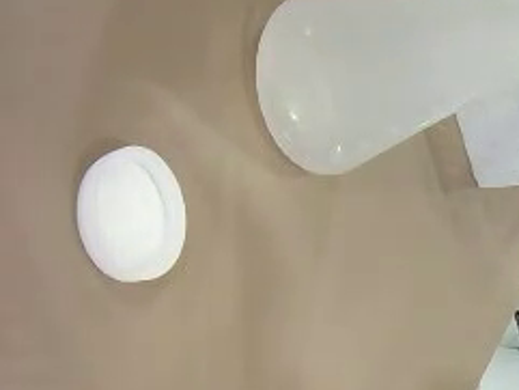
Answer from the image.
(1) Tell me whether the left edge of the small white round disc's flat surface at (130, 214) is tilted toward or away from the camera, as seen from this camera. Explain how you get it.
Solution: Normal (right, down, forward): x=0.76, y=-0.13, z=-0.64
Result: toward the camera
